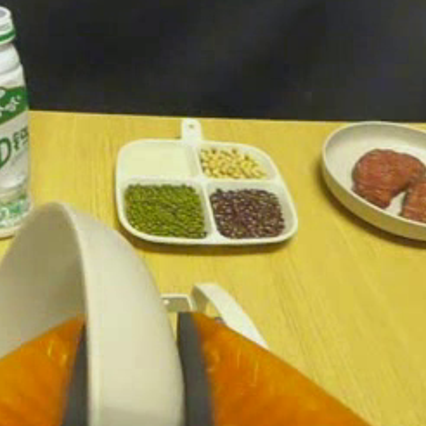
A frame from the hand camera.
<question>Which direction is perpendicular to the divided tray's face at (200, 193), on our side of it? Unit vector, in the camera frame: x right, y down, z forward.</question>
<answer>(0.20, -0.73, -0.66)</answer>
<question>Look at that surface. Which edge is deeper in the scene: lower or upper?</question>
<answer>Upper</answer>
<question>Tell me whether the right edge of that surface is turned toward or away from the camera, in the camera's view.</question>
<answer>Away</answer>
